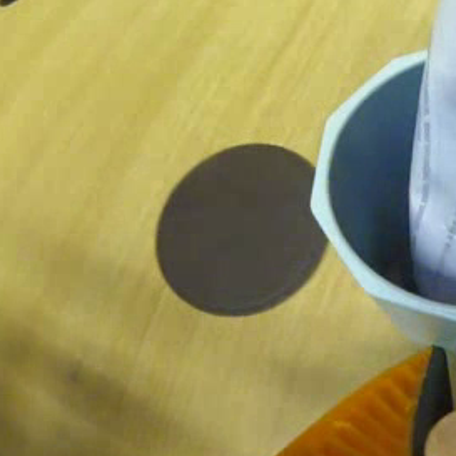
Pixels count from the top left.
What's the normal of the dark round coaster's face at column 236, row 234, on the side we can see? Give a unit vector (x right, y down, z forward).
x=-0.49, y=-0.33, z=-0.81
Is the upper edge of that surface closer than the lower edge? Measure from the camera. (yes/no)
no
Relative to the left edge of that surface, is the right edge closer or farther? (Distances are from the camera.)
closer
